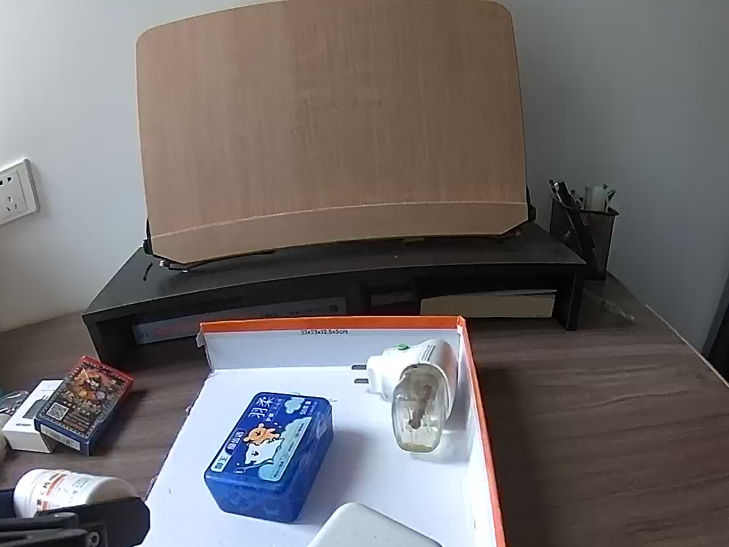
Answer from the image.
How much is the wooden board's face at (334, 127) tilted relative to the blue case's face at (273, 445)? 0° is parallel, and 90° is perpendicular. 75°
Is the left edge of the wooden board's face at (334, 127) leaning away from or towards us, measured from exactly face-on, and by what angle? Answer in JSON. {"direction": "towards", "degrees": 1}
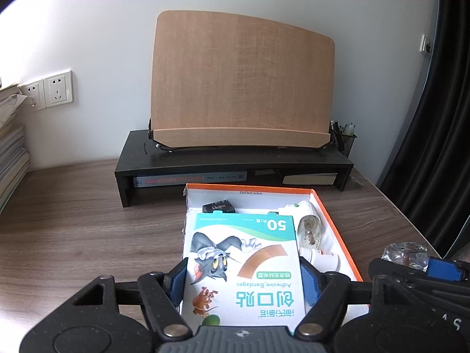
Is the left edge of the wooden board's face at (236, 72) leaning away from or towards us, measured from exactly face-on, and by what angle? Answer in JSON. {"direction": "towards", "degrees": 16}
